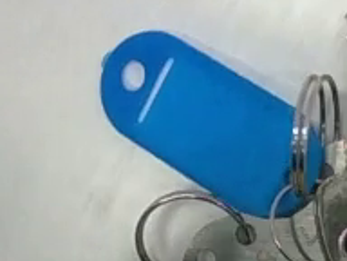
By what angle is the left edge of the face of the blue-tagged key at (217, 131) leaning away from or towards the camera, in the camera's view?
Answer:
away by 18 degrees
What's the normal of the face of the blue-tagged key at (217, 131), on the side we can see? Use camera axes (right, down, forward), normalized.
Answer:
[-0.36, -0.01, -0.93]
